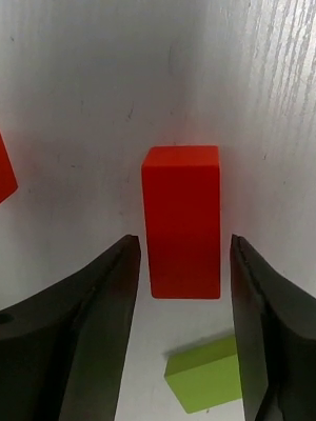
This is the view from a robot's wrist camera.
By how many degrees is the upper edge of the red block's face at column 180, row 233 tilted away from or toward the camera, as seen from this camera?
27° toward
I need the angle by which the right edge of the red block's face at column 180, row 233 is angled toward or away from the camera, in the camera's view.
5° toward
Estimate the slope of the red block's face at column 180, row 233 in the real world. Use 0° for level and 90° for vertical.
0°
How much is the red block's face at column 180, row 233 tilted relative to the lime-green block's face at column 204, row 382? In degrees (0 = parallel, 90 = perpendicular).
5°
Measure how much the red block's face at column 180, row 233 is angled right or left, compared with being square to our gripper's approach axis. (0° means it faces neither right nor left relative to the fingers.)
2° left
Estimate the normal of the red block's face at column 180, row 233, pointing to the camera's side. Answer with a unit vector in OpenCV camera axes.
(-0.13, 0.41, -0.90)
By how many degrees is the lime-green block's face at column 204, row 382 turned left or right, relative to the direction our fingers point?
5° left
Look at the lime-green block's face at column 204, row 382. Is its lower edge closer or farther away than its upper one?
farther away
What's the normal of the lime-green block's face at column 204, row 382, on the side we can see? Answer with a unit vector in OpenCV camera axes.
(-0.17, 0.34, -0.93)
